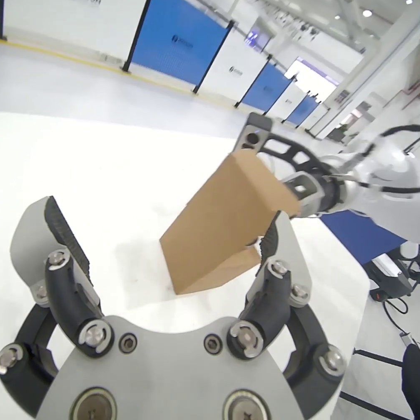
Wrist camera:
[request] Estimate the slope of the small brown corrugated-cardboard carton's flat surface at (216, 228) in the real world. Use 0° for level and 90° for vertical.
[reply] 89°.
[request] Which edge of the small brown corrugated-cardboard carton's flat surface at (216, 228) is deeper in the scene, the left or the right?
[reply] Left.
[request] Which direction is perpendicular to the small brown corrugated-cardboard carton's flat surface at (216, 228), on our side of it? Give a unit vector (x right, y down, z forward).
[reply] (-0.71, 0.03, -0.70)
